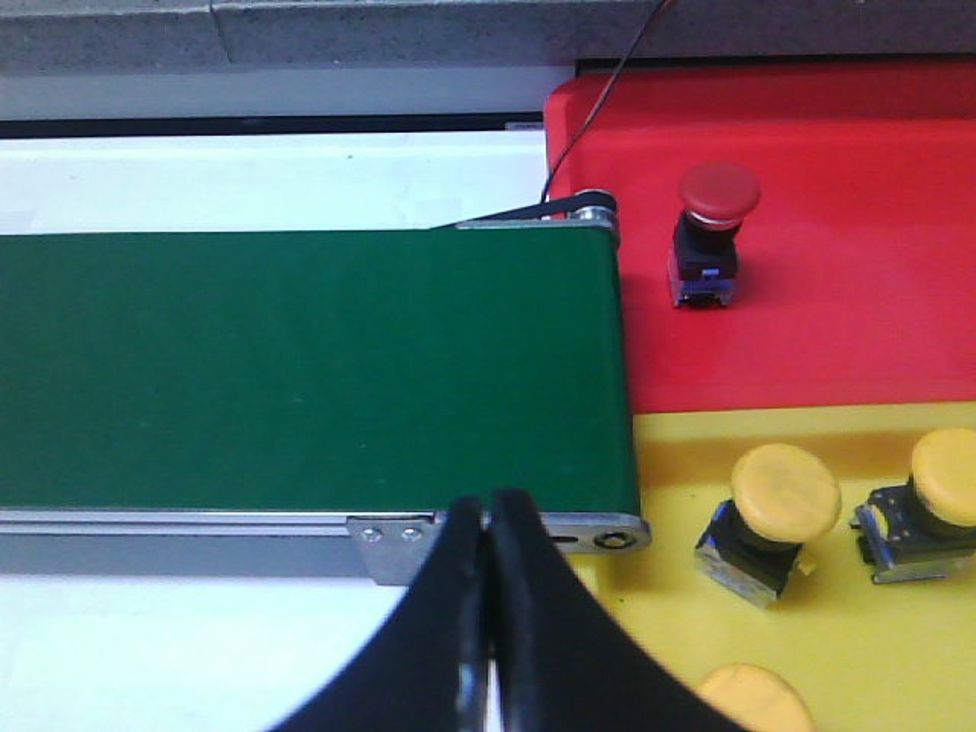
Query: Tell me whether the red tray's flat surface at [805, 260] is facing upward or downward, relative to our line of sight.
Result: Up
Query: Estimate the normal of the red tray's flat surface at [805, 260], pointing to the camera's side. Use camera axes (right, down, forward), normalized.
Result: x=-0.06, y=-0.58, z=-0.81
